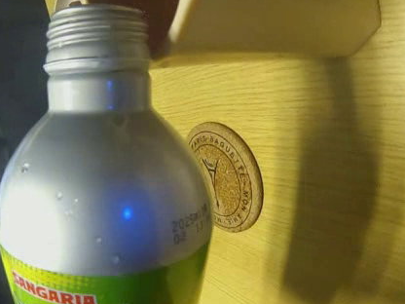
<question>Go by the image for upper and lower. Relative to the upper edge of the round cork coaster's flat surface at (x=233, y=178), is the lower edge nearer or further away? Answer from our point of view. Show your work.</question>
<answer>Normal (right, down, forward): x=-0.78, y=0.22, z=-0.59
Result: further away</answer>
